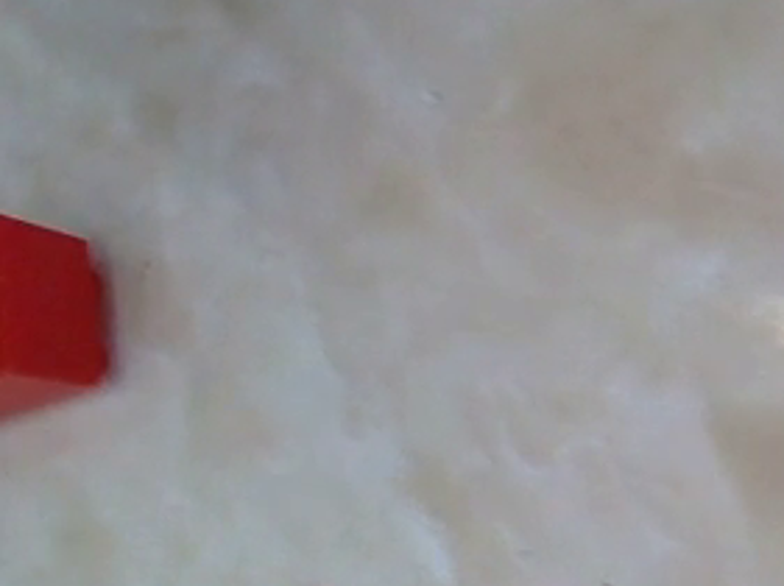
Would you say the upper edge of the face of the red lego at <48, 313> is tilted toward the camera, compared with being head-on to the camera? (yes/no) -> no
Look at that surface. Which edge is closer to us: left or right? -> the left edge
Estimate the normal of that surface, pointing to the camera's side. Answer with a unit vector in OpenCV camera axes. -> x=0.78, y=-0.34, z=-0.53
